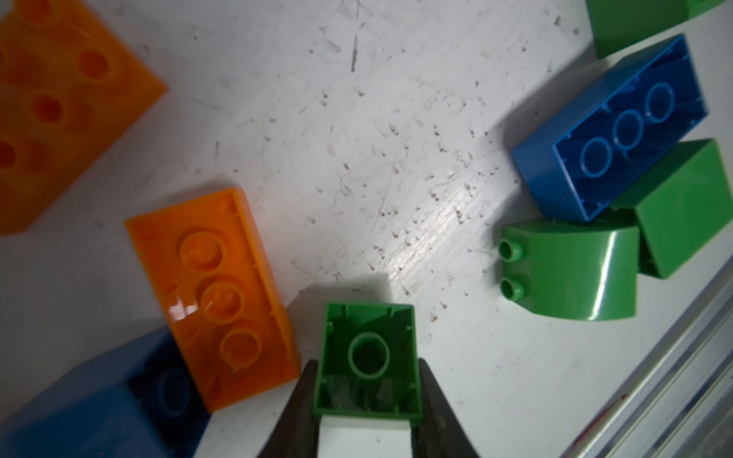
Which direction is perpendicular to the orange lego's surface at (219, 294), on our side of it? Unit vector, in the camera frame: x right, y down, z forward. [0.18, 0.15, -0.97]
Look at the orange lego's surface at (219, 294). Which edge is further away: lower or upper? The lower edge.
